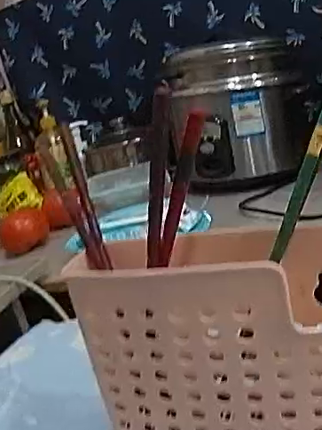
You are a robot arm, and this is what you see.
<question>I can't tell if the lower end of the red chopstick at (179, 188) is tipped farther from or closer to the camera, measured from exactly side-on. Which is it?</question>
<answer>Farther from the camera.</answer>
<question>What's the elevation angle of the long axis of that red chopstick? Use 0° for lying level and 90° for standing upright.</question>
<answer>65 degrees.</answer>
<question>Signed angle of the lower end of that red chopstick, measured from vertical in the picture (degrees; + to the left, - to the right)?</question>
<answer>12</answer>
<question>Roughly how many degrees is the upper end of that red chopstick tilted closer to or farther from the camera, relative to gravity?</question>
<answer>Closer to the camera by 13 degrees.</answer>
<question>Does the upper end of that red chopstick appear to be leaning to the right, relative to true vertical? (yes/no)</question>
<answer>Yes.</answer>
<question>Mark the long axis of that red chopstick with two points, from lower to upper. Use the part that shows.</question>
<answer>(163, 266) and (197, 110)</answer>
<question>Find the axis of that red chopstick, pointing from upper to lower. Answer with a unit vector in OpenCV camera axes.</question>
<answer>x=-0.17, y=0.88, z=0.45</answer>
